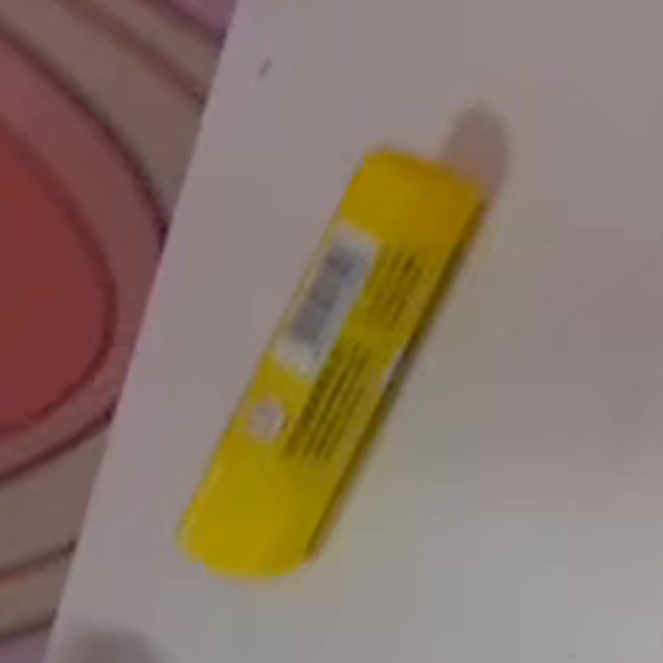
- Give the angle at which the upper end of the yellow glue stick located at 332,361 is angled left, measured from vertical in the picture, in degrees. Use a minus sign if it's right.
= -27
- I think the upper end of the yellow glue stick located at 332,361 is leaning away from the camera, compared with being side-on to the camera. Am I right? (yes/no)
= no
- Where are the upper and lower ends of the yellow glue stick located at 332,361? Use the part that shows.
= 432,162 and 227,573
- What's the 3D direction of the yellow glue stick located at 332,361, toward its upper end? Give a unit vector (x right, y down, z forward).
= [0.38, -0.89, -0.26]
